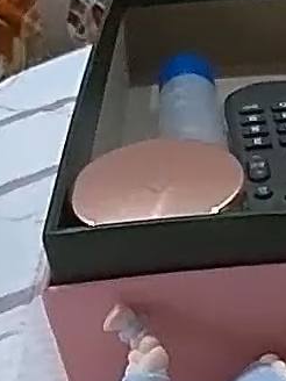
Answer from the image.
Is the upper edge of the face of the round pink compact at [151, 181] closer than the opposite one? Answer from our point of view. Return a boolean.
False
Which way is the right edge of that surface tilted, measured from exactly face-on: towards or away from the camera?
Towards the camera.
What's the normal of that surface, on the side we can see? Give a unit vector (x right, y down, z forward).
[-0.14, -0.83, -0.54]
